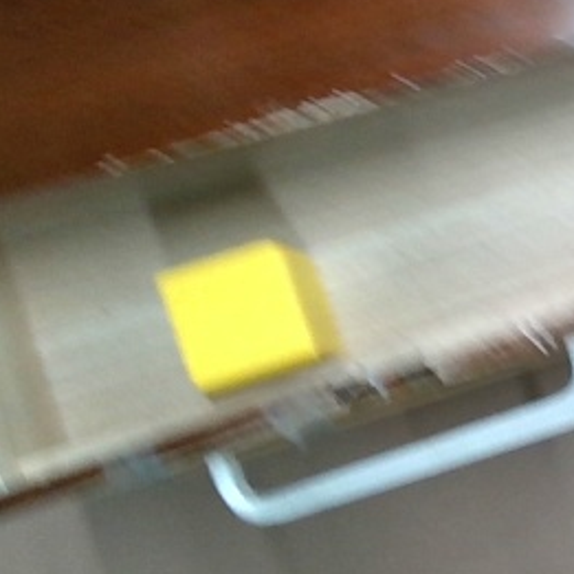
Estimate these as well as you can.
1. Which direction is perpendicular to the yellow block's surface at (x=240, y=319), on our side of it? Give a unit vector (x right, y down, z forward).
(-0.26, -0.21, -0.94)
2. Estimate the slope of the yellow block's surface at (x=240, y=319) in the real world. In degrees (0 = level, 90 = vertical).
6 degrees
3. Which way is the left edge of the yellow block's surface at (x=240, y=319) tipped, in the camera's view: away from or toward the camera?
away from the camera
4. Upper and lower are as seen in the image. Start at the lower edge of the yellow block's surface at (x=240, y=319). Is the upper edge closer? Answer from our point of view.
no
